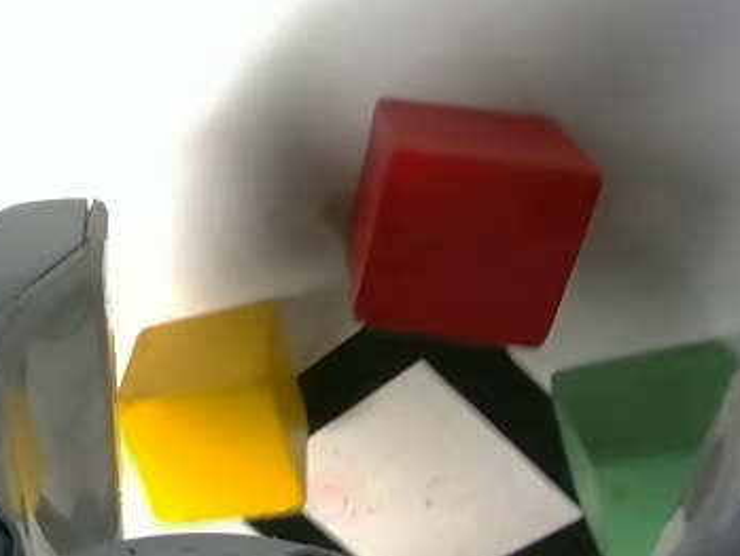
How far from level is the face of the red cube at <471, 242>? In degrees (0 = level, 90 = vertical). 0 deg
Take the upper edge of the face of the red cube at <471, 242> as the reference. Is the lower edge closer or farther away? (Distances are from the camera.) Farther away
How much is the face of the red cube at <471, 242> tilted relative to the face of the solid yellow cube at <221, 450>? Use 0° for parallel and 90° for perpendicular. 1 deg
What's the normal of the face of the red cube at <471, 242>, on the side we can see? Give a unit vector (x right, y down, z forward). x=0.06, y=0.45, z=-0.89
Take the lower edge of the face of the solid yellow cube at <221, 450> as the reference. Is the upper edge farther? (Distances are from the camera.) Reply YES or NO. NO
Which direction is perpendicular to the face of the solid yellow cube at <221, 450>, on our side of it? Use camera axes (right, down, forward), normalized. x=0.05, y=0.43, z=-0.90
